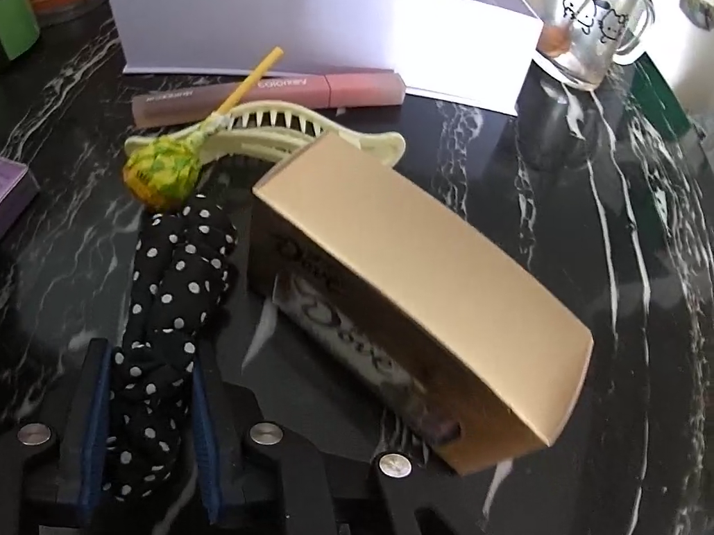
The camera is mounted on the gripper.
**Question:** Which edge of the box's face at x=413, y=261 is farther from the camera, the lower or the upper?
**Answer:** Upper

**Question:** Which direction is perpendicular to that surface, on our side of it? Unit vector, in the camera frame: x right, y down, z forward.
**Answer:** x=0.20, y=-0.50, z=-0.84

